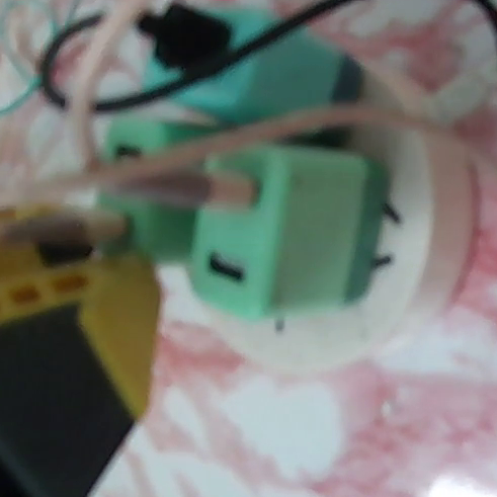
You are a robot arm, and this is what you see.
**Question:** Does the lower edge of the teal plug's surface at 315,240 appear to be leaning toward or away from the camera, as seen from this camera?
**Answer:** Away

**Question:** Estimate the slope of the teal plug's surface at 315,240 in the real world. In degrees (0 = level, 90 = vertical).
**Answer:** 87 degrees

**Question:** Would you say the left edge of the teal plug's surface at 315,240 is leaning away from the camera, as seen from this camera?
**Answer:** Nope

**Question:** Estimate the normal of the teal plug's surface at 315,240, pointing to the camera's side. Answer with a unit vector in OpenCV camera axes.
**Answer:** (0.68, 0.26, -0.69)

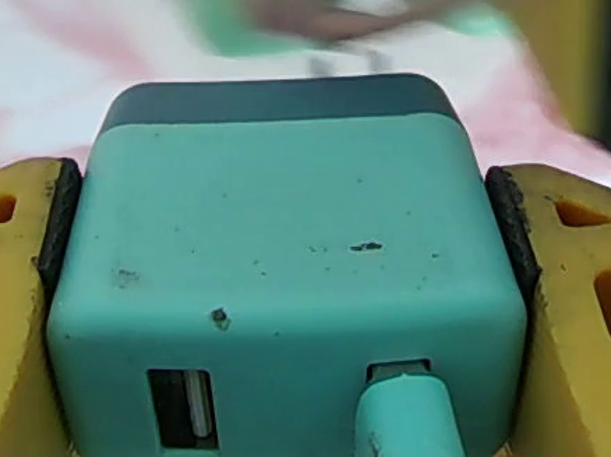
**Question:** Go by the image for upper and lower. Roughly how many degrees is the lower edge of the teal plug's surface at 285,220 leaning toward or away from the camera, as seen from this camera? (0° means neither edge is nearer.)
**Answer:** Toward by 46 degrees

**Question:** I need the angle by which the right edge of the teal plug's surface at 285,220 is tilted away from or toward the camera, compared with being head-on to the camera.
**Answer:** Toward by 3 degrees

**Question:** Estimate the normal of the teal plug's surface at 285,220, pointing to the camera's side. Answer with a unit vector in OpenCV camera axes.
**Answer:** (-0.02, -0.71, -0.70)

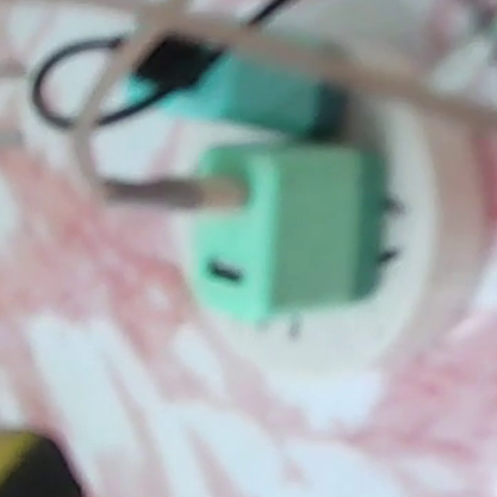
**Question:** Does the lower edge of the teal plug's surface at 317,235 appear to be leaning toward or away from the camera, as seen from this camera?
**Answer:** Away

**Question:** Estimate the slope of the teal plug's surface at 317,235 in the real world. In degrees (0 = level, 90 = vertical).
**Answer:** 90 degrees

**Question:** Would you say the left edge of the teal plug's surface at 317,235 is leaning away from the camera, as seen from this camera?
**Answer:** Nope

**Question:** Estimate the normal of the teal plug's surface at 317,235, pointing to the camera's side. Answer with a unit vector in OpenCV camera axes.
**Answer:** (0.70, 0.18, -0.69)

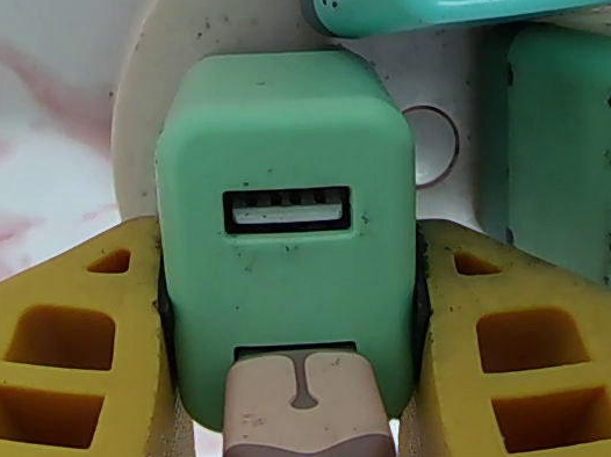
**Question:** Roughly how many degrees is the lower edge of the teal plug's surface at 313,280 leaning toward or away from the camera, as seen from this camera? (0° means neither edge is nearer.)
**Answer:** Away by 22 degrees

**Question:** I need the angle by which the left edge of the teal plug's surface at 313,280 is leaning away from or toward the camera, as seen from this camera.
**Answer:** Toward by 4 degrees

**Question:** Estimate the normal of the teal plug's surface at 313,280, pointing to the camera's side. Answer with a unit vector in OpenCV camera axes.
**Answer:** (0.05, 0.31, -0.95)

